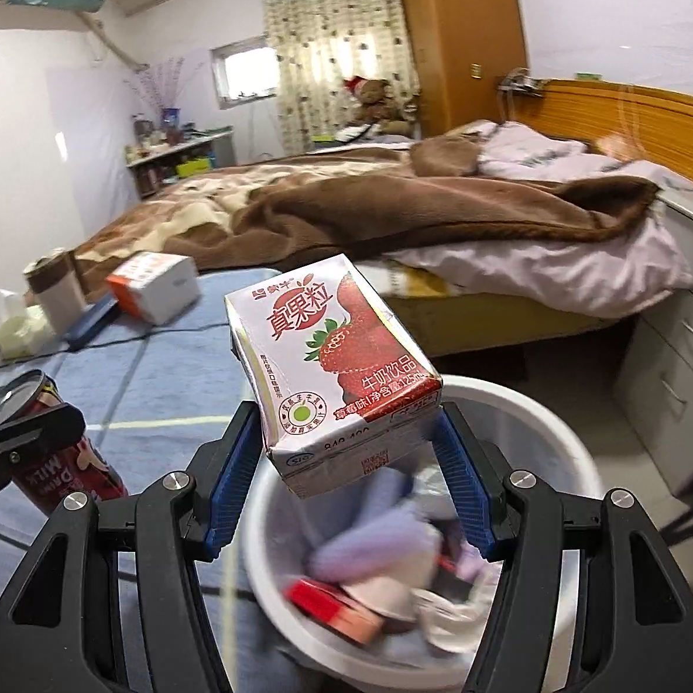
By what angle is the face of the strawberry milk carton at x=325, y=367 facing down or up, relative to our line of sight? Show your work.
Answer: Normal (right, down, forward): (-0.12, -0.59, -0.80)
Result: 34 degrees up
